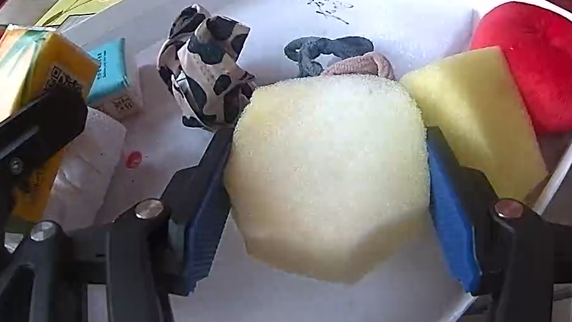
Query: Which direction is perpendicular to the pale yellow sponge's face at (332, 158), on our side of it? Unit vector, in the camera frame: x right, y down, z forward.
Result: (-0.21, -0.41, -0.89)
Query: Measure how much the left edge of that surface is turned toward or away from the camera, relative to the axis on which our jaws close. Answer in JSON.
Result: {"direction": "away", "degrees": 7}
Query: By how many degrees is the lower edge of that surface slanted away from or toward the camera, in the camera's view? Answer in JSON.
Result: {"direction": "toward", "degrees": 24}
